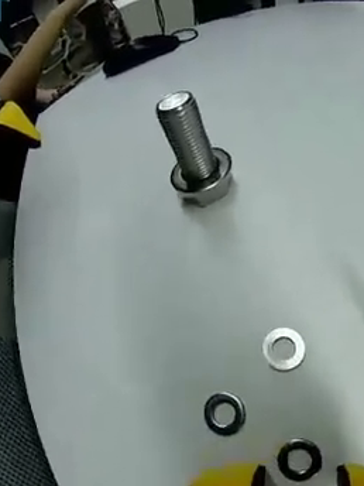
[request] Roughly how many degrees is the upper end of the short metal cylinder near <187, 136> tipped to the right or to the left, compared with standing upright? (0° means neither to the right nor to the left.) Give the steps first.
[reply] Ends: upper <171, 93>; lower <205, 180>
Axis, lower to upper (right, down, forward): [-0.36, -0.52, -0.77]
Up: [-0.37, -0.50, -0.78]
Result: 1 deg to the right
